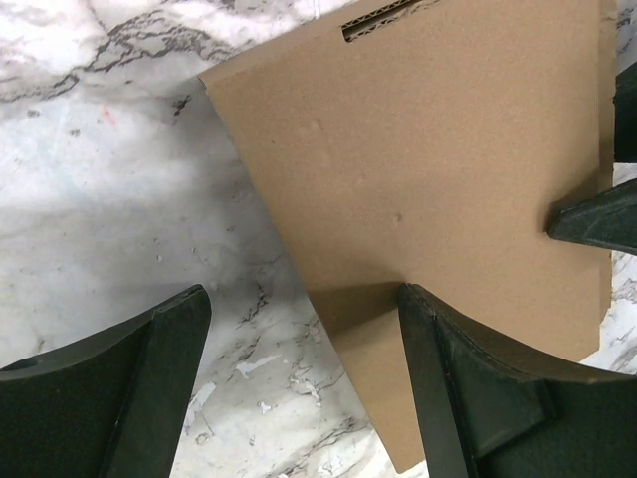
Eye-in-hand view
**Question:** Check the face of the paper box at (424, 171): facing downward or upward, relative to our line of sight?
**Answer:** Down.

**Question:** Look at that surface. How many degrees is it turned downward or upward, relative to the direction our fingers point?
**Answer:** Up by 26°.

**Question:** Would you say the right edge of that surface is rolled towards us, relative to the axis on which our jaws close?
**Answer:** No.

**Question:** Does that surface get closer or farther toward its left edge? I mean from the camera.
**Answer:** Closer.

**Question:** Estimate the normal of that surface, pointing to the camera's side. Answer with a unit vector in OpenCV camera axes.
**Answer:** x=0.30, y=0.37, z=-0.88

